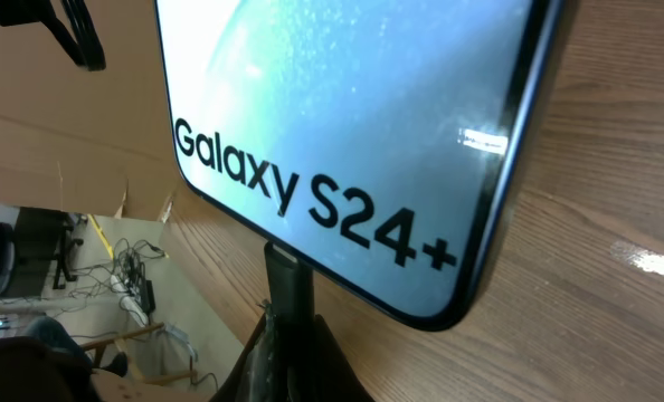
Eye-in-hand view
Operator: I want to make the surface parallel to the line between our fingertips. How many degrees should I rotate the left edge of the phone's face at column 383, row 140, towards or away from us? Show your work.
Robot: Normal (right, down, forward): [-0.58, 0.23, -0.78]
Line between the fingertips: [1.00, 0.01, 0.07]
Result: Turn it 39° towards us.
